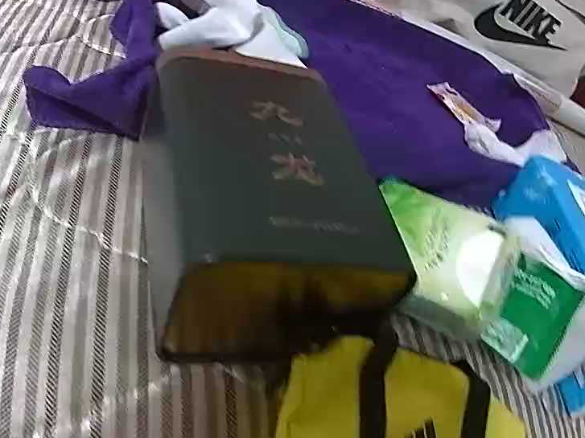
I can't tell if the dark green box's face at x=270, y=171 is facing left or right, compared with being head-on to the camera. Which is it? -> right
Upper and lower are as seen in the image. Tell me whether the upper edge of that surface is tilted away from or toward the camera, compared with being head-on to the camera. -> away
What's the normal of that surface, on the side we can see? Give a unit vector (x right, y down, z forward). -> x=0.34, y=-0.66, z=-0.67
